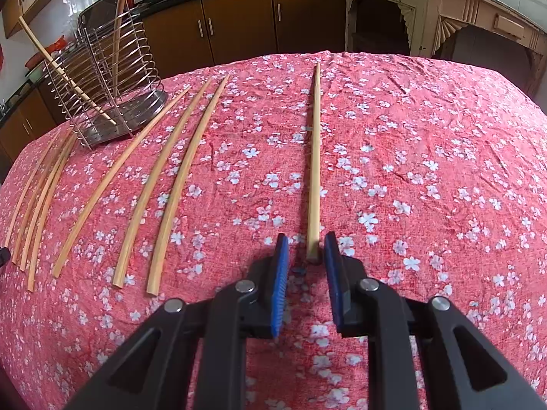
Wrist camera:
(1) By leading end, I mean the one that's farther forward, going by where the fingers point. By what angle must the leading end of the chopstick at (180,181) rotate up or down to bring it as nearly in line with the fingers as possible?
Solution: turn it 36° down
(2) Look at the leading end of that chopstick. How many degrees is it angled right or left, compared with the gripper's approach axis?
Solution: 3° left
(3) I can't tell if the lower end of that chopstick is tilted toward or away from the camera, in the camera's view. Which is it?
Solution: toward
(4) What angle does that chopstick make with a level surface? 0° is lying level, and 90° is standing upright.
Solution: 1°
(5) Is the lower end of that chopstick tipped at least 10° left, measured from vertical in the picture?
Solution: yes
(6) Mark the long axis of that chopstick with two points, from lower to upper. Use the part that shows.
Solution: (151,294) and (227,75)
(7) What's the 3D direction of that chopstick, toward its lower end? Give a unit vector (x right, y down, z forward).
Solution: [-0.04, 0.83, -0.56]
